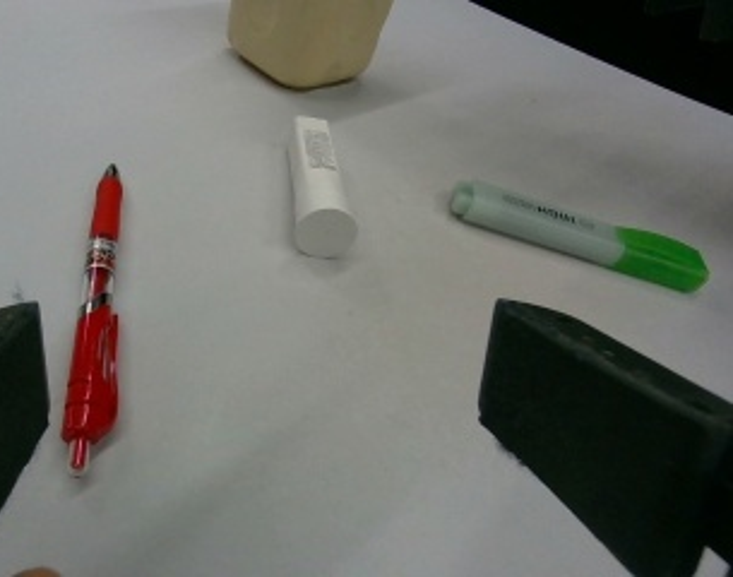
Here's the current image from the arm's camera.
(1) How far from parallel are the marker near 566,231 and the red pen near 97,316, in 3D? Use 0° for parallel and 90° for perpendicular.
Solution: 65 deg.
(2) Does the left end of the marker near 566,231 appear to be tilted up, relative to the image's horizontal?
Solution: Yes.
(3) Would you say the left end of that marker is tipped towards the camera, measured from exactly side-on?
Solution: Yes.
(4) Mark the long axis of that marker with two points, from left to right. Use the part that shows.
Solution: 453,194 and 707,277
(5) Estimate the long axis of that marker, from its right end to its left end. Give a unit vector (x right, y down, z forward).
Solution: [-0.93, -0.34, -0.14]
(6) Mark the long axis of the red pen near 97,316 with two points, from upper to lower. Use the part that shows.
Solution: 109,164 and 85,475
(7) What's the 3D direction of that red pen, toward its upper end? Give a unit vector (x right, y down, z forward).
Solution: [-0.27, -0.74, 0.61]
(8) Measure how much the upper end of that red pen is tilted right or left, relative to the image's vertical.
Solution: Right by 4 deg.
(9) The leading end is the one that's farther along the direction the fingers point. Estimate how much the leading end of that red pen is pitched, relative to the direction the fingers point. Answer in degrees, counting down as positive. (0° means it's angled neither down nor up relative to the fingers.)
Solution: -31
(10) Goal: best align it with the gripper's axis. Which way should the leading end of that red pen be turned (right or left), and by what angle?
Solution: Turn it right by 7 deg.
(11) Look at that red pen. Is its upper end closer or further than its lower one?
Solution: Further.
